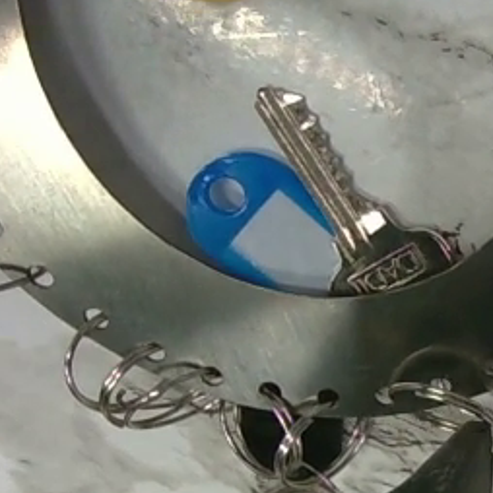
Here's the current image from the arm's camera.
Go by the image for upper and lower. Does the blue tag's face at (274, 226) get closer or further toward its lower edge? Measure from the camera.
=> Further.
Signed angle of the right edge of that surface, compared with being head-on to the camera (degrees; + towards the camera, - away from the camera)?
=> 17
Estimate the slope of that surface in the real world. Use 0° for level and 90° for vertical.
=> 4°.
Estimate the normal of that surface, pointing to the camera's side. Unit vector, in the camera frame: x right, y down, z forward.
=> x=-0.29, y=0.40, z=-0.87
